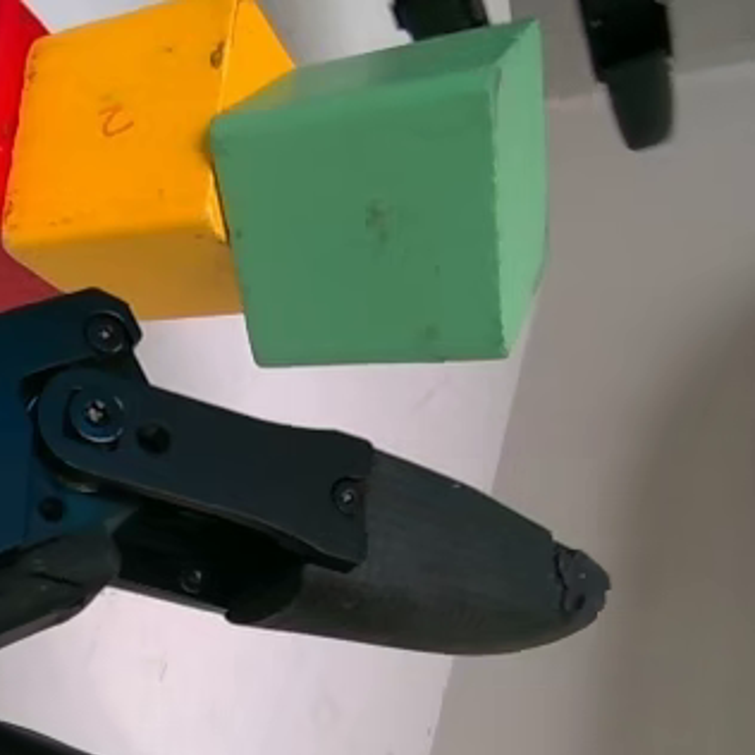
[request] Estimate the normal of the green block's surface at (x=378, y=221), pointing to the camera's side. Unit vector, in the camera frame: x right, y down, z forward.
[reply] x=-0.22, y=0.54, z=-0.81
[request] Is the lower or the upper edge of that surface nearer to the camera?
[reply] Upper
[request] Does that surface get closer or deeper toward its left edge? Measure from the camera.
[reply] Deeper
